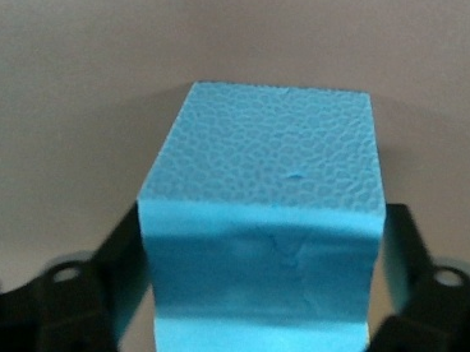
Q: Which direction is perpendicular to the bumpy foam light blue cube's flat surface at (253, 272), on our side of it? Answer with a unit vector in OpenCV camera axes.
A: [-0.14, 0.61, -0.78]
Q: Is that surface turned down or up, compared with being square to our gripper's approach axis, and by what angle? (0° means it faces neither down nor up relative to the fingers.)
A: 18° down
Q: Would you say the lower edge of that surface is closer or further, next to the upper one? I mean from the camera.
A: further
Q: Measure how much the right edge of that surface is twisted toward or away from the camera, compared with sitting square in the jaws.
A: 2° toward the camera
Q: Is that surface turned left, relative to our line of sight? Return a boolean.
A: true
